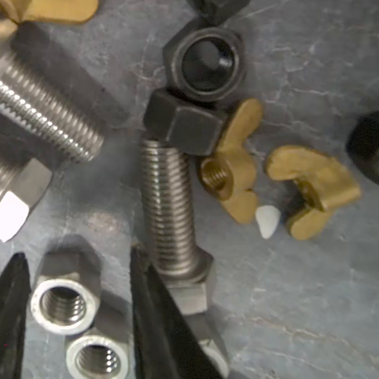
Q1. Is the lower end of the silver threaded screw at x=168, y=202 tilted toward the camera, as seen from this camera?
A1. No

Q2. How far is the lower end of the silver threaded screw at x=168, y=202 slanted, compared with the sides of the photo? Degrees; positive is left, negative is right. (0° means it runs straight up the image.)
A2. -7

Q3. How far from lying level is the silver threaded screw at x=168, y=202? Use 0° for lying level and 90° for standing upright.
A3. 4°

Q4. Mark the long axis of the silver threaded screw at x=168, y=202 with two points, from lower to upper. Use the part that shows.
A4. x=177, y=276 and x=160, y=136

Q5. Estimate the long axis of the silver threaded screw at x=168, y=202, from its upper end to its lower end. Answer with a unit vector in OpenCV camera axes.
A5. (0.06, 0.89, 0.44)

